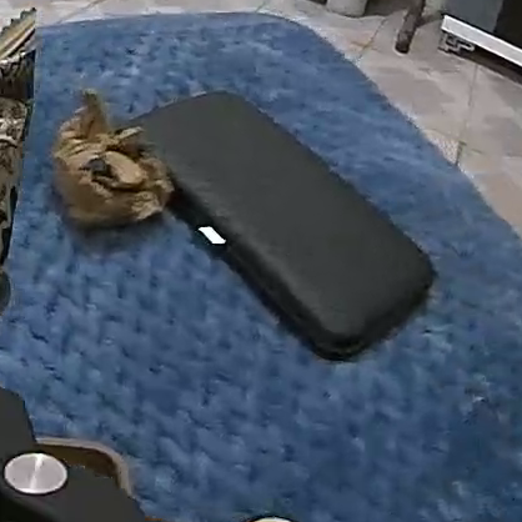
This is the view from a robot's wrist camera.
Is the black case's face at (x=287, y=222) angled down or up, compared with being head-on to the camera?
up
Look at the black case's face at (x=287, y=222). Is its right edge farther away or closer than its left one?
farther away
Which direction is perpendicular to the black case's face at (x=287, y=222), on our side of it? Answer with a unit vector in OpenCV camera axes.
(0.29, -0.68, -0.68)
